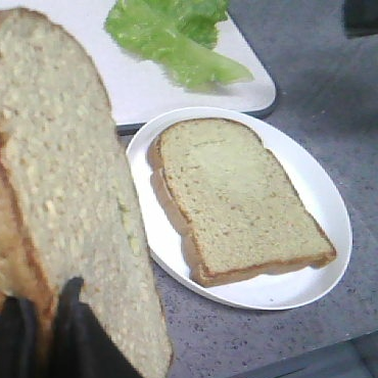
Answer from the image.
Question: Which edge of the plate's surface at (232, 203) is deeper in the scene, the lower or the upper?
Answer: Upper

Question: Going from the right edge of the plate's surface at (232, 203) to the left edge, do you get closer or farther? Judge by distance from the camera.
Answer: Closer

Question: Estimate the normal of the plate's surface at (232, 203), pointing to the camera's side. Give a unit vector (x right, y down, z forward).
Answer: x=0.39, y=-0.57, z=-0.72

